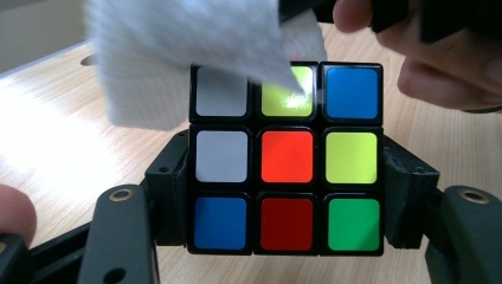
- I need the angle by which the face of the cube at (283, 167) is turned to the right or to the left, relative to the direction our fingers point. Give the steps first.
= Normal (right, down, forward): [-0.04, -0.08, -1.00]
Fingers: [0.00, -0.30, 0.95]
Result: 2 deg left
